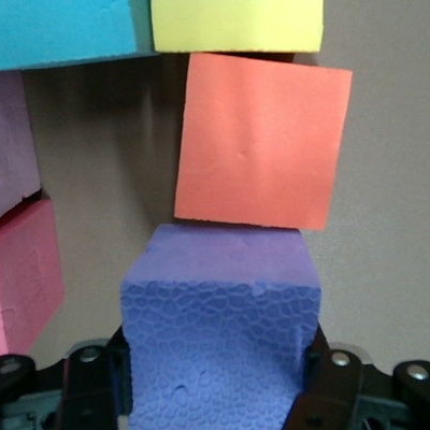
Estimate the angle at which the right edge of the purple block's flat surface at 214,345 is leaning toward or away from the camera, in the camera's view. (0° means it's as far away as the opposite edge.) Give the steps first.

Normal (right, down, forward): [-0.05, 0.27, -0.96]
Result: toward by 3 degrees

